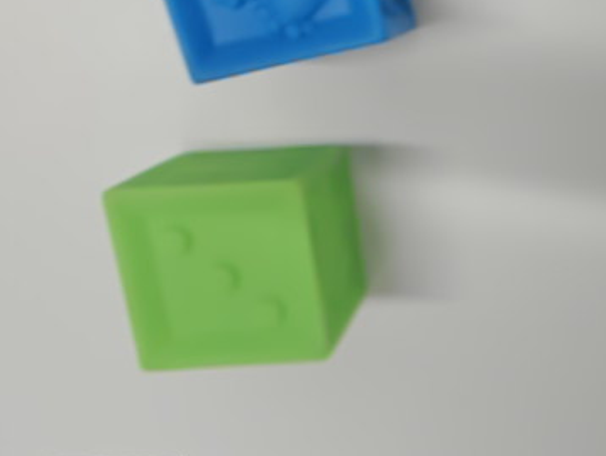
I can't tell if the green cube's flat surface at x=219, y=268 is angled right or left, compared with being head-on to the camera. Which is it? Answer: left
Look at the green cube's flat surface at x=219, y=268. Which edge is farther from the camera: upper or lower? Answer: lower
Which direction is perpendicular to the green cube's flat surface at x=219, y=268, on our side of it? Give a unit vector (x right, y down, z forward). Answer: [-0.27, 0.23, -0.93]
